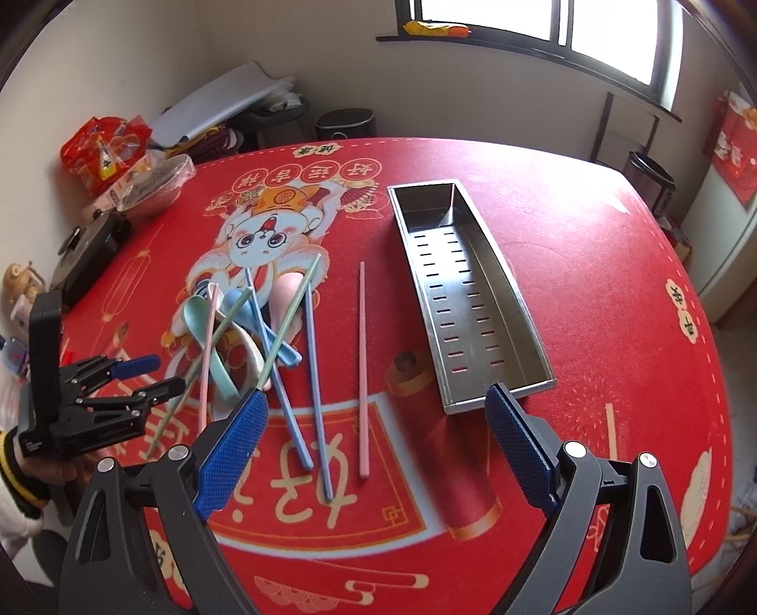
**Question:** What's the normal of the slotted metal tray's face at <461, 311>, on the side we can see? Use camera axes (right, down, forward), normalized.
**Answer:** (-0.09, -0.56, -0.82)

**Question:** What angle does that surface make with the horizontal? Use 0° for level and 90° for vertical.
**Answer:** 1 degree

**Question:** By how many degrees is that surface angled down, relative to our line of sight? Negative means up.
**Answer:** -34

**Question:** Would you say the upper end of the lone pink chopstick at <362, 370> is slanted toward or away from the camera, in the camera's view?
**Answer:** away

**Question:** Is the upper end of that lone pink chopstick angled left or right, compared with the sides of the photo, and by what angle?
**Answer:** left by 1 degree

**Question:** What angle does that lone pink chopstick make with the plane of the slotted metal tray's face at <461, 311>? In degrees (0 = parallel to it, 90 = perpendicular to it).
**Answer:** 0 degrees

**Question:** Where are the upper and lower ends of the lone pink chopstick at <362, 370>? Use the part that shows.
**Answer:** <361, 261> and <364, 479>

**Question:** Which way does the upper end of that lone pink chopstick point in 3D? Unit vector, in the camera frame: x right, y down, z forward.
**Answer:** (-0.04, -0.82, 0.57)

